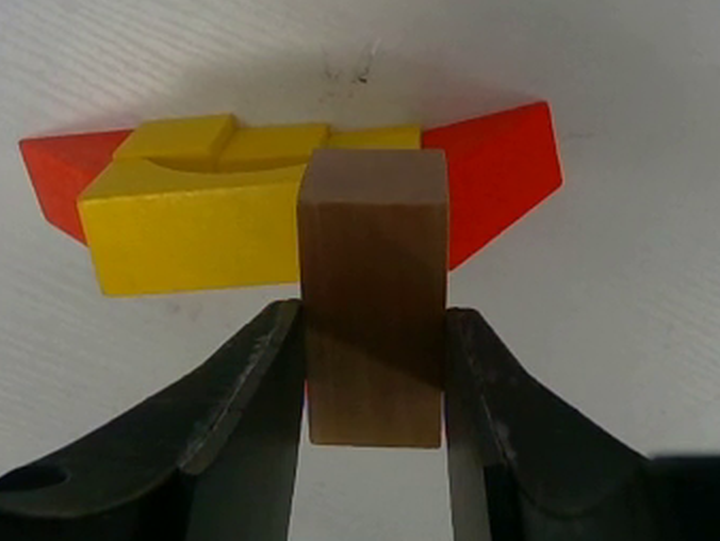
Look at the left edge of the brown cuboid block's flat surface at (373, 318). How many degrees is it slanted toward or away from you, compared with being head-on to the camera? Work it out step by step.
Normal (right, down, forward): x=-0.09, y=0.48, z=-0.87
Result: Away from me by 5 degrees
